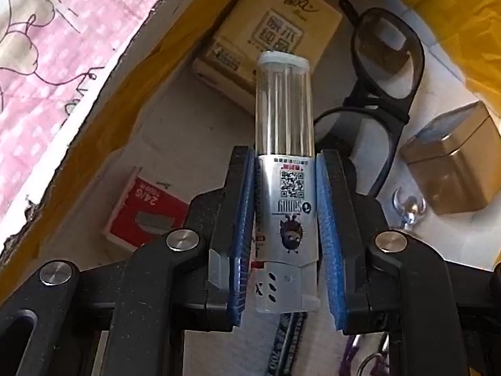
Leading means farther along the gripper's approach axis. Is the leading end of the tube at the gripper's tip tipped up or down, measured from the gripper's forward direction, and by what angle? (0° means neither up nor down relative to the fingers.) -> 45 degrees up
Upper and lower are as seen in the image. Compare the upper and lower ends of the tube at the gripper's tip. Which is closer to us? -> Lower
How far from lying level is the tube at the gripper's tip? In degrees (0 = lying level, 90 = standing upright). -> 8 degrees
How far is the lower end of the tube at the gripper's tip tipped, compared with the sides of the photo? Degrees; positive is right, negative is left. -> 1
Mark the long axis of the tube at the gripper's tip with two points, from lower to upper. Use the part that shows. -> 288,313 and 281,51
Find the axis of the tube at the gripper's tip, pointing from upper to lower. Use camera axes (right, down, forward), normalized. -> [0.00, 0.98, -0.20]
